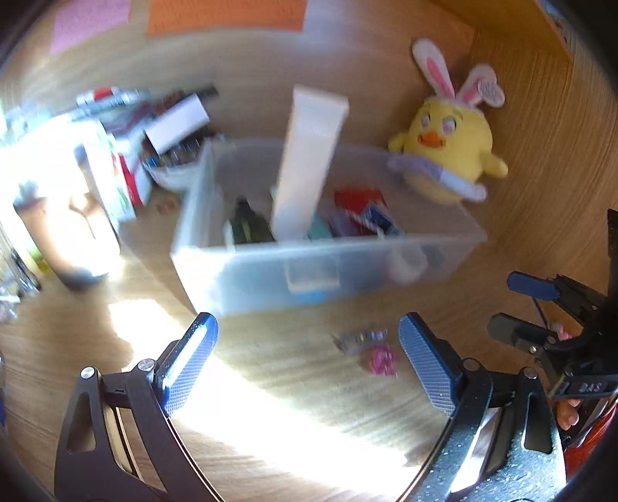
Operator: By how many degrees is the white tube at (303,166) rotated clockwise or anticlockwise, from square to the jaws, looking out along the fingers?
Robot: 15° clockwise
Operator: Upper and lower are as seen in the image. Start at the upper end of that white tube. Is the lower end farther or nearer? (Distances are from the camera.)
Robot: Farther
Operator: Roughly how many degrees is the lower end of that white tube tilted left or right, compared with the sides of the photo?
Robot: 15° left
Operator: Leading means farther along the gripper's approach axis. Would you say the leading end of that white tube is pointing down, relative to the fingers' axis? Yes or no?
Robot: Yes
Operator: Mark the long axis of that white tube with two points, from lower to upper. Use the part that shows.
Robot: (284,242) and (325,91)
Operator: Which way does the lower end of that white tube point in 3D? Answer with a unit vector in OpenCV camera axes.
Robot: [-0.24, 0.67, 0.70]
